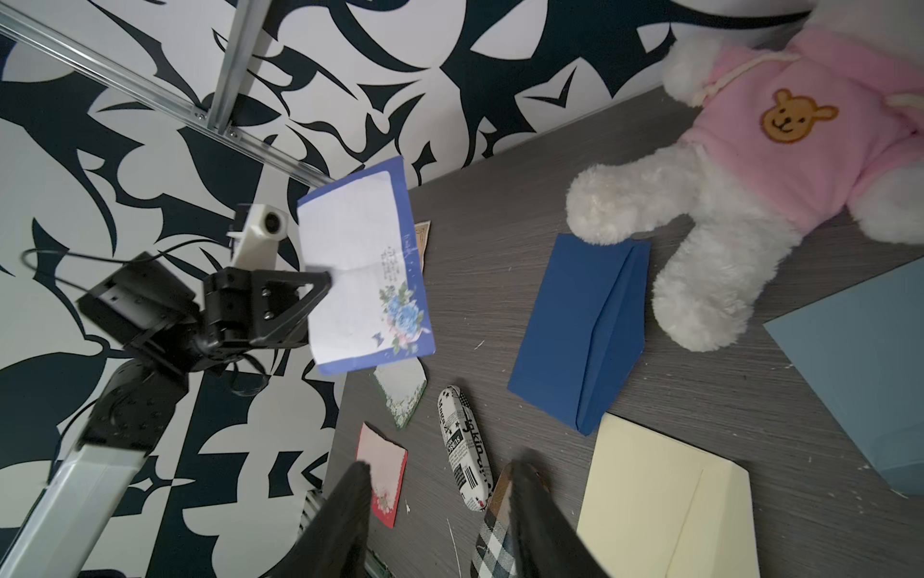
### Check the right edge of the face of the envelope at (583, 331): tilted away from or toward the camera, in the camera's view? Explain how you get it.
Normal (right, down, forward): x=-0.71, y=-0.27, z=-0.66
Result: Toward.

